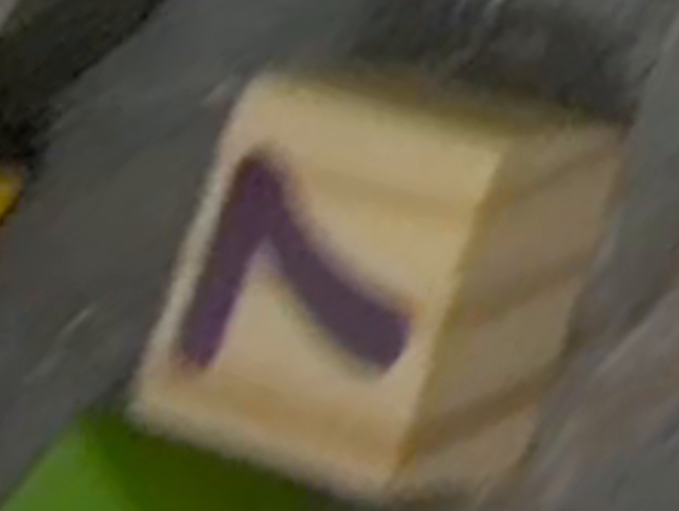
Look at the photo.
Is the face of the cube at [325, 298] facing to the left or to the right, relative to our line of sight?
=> left
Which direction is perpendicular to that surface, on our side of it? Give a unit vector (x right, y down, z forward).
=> [-0.75, -0.02, -0.66]
